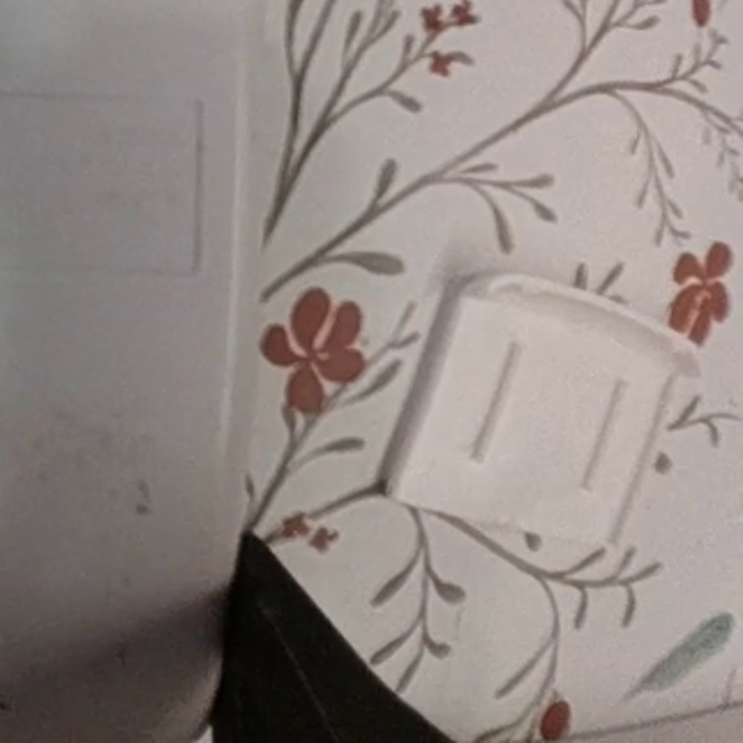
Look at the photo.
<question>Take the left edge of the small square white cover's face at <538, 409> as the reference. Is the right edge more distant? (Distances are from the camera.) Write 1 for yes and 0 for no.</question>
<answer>1</answer>
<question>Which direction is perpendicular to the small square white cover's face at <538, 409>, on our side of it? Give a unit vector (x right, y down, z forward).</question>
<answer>x=0.42, y=0.21, z=-0.88</answer>
